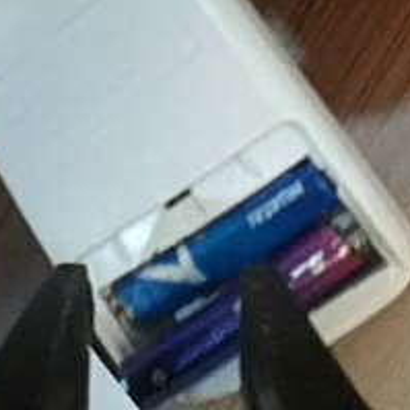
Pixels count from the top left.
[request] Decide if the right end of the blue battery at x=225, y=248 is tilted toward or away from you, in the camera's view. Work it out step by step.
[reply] Ends: right x=329, y=180; left x=118, y=310
Axis, left to right (right, down, forward): [0.78, -0.52, -0.36]
Result: Toward.
